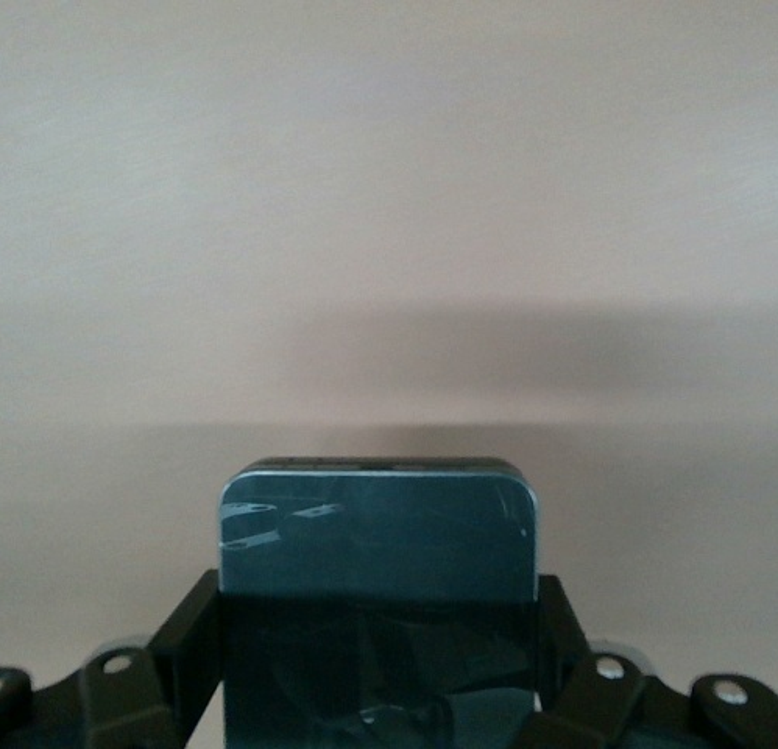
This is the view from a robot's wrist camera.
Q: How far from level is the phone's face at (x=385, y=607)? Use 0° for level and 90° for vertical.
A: 8°
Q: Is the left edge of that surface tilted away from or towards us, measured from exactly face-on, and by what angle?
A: 6° away
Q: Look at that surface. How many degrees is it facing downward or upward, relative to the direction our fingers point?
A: 3° up
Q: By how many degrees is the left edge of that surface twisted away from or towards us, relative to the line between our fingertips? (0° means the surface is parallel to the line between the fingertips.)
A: 2° away
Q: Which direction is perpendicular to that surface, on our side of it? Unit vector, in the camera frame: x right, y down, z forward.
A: x=-0.09, y=0.05, z=-0.99
